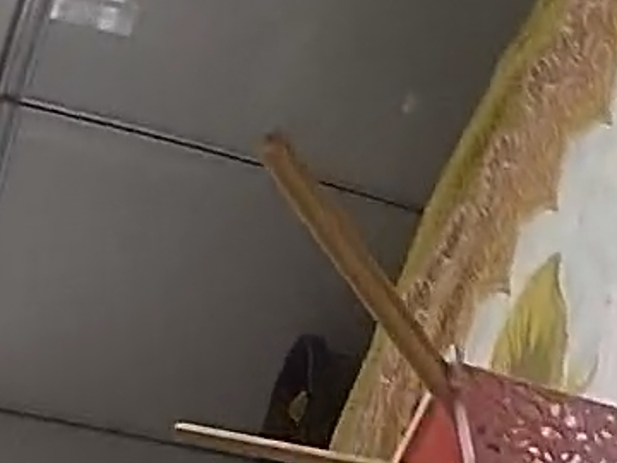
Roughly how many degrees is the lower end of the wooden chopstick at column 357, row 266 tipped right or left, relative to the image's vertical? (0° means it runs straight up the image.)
Right by 36 degrees.
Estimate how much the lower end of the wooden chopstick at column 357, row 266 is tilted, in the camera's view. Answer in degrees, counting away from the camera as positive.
7
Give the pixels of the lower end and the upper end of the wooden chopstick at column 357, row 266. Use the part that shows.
column 451, row 395 and column 265, row 138
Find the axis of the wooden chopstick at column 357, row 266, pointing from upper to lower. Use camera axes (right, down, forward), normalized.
[0.60, 0.80, 0.06]
